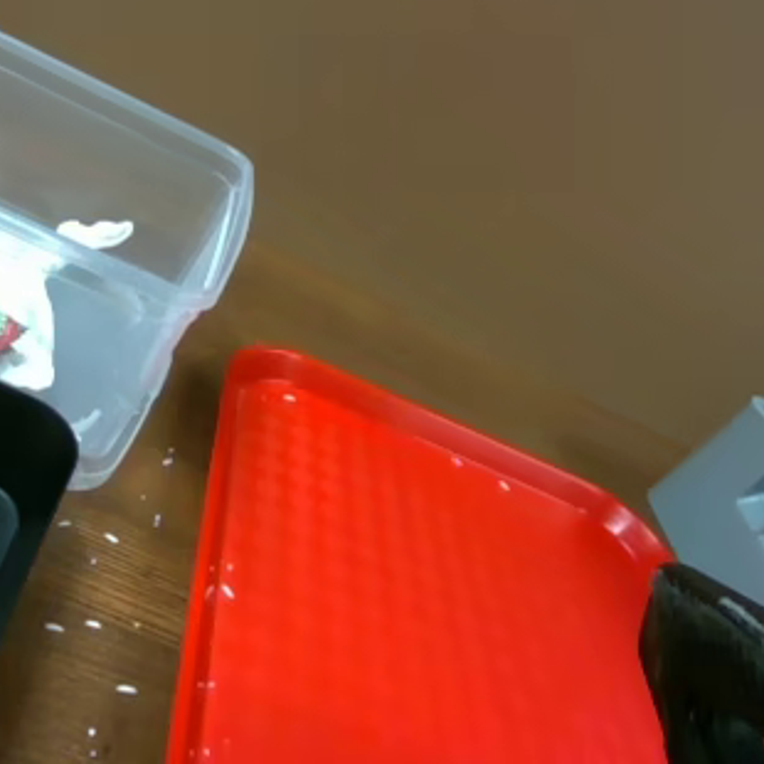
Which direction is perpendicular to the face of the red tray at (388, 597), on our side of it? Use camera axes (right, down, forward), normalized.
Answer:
[0.50, -0.74, -0.45]
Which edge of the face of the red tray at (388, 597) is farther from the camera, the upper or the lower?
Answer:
Upper
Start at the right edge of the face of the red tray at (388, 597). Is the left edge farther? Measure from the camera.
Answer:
No
